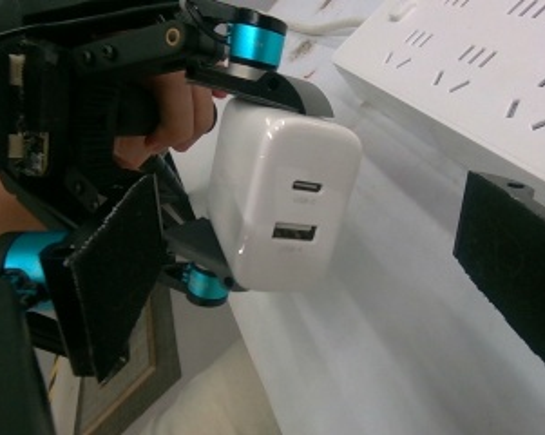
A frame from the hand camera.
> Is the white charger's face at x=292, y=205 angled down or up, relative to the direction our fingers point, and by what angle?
5 degrees down
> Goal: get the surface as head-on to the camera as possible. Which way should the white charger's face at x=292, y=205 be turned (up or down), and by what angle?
turn it 22 degrees up
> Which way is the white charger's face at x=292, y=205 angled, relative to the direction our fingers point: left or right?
right
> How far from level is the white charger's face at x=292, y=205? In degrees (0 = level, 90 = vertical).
80 degrees
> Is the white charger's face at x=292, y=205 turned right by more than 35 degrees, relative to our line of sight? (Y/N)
N
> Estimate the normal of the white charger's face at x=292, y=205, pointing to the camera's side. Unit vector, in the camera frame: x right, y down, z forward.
[0.18, 0.39, -0.90]
